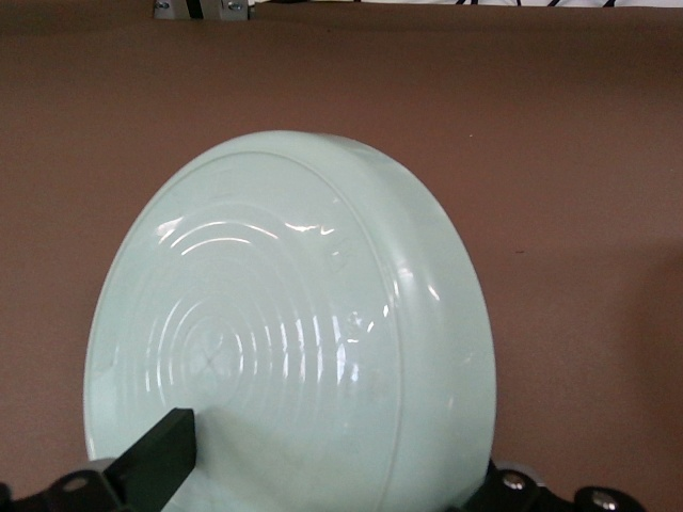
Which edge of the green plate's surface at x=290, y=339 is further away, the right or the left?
left
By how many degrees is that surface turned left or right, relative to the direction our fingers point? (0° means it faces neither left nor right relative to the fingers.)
31 degrees left
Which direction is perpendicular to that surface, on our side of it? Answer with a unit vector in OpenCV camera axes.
x=-0.51, y=-0.12, z=-0.85
